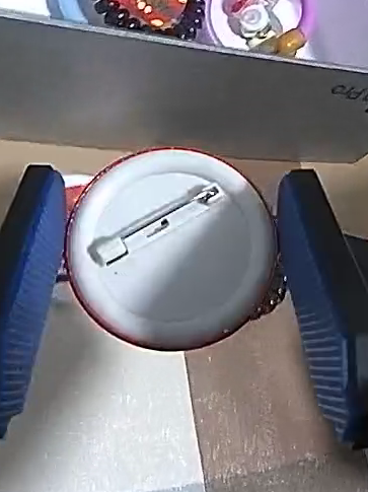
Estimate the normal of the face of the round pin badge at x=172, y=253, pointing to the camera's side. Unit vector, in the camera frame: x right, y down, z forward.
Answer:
(-0.02, -0.30, -0.95)
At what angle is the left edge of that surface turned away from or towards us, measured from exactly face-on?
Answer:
2° away.
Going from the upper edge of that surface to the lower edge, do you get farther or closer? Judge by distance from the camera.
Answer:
Closer.
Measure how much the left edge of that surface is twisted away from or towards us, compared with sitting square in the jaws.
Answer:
3° away.
